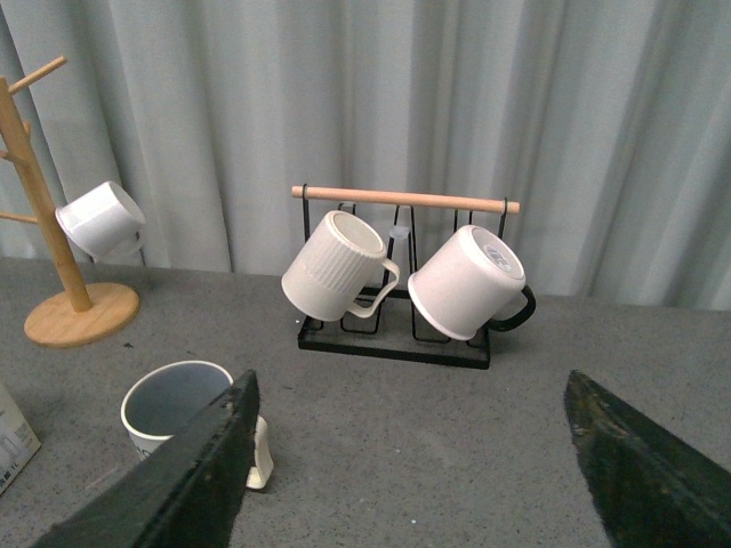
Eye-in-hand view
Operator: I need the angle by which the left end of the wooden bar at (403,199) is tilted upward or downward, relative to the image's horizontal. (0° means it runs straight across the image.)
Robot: up by 4°
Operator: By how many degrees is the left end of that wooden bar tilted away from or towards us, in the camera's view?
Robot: away by 4°
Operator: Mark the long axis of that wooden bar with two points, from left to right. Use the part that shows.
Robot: (291,191) and (519,207)
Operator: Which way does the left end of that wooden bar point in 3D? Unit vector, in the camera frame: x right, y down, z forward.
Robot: x=-0.99, y=-0.10, z=0.14
